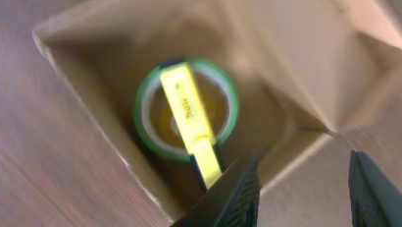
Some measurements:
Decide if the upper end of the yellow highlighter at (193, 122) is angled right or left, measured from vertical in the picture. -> Left.
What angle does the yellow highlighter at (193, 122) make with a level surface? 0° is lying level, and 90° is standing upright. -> 2 degrees.
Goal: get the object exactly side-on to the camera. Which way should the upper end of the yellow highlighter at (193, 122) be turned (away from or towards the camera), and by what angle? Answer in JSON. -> {"turn": "towards", "degrees": 1}
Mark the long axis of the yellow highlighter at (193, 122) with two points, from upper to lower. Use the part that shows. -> (172, 61) and (215, 186)
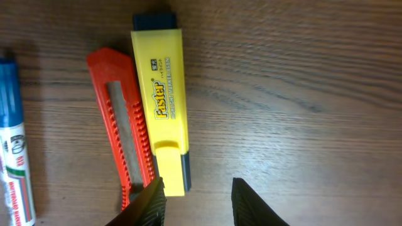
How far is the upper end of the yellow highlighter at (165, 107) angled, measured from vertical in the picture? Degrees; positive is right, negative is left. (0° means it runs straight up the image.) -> -7
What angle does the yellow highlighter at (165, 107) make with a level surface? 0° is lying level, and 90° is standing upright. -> 1 degree.
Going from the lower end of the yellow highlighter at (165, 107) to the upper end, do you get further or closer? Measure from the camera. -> Closer.
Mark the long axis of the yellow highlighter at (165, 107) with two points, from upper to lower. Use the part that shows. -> (153, 13) and (177, 196)
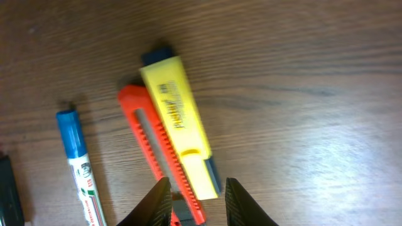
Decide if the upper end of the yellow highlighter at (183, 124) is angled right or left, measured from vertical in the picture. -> Left.
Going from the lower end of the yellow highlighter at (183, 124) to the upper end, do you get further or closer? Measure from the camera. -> Closer.
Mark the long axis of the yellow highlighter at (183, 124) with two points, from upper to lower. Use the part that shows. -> (154, 50) and (213, 199)
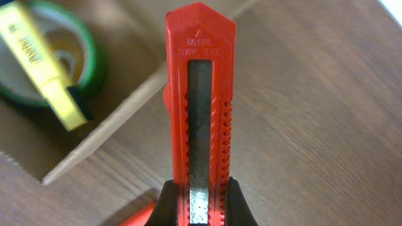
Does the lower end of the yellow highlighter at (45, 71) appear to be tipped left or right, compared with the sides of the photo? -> Right.
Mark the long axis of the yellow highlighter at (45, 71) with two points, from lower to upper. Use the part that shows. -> (79, 126) and (0, 0)
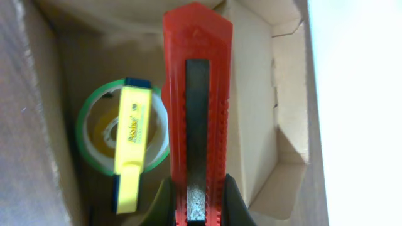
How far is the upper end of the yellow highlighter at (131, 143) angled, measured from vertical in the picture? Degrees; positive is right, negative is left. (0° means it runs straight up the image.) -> 7
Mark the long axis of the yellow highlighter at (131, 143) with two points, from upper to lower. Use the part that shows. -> (138, 79) and (122, 213)
